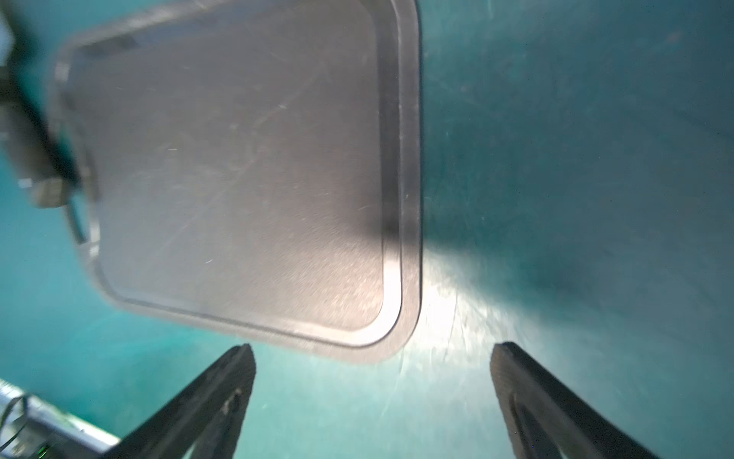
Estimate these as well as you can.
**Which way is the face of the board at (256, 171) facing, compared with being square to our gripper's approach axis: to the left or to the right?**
Left.

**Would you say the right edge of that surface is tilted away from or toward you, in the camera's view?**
Toward.

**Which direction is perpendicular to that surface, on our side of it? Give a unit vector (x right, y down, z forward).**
x=-0.31, y=0.18, z=-0.93

